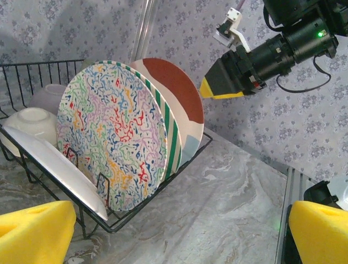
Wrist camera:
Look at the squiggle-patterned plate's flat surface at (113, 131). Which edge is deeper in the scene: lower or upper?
the lower edge
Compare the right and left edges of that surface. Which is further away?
the left edge
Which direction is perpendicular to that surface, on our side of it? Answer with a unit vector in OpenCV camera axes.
x=-0.48, y=0.13, z=-0.87
